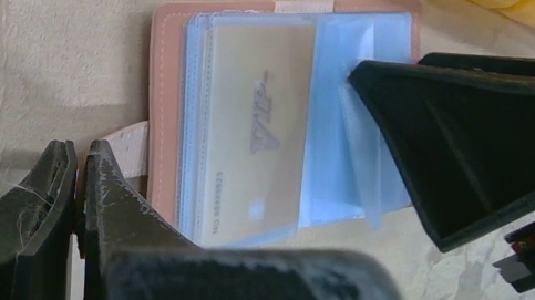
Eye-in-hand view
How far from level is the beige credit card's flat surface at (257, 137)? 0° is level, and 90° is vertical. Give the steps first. Normal (right, down, forward): (0.70, 0.25, -0.67)
Up: (0.67, 0.25, -0.70)
Result: 2°
